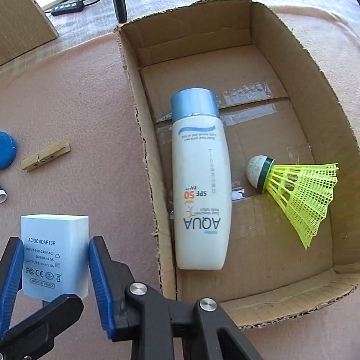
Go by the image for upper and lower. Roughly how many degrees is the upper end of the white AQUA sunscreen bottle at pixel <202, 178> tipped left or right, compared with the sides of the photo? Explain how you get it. Ends: upper <187, 88>; lower <202, 270>
Result: 5 deg left
